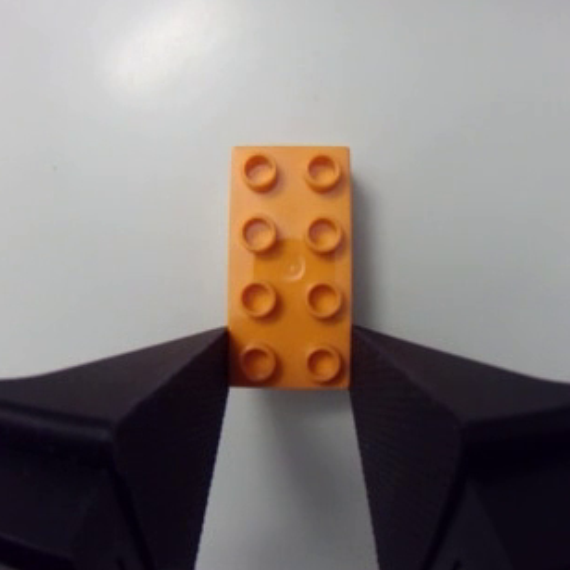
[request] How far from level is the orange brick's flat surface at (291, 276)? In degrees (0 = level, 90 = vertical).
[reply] 9 deg
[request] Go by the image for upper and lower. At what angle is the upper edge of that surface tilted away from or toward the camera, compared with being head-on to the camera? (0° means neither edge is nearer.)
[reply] 5 deg away
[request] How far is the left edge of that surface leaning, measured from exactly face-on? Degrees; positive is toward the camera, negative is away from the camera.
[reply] -2
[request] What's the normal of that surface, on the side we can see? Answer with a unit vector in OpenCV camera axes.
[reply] [-0.05, -0.07, -1.00]
